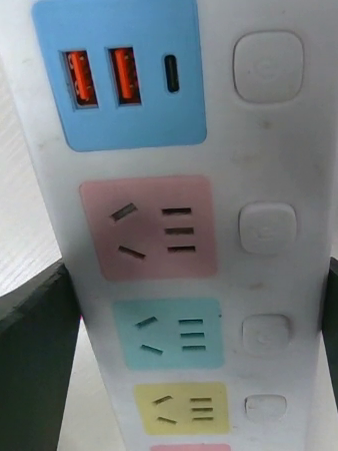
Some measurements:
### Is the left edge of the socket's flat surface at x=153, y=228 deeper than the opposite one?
yes

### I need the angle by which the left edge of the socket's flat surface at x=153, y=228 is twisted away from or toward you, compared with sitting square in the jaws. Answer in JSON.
{"direction": "away", "degrees": 2}

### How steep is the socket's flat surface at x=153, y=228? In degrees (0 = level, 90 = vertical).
20°

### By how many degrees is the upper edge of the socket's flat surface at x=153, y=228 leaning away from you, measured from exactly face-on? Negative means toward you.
-34

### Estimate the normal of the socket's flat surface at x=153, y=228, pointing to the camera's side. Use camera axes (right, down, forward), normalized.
[-0.11, 0.55, -0.83]

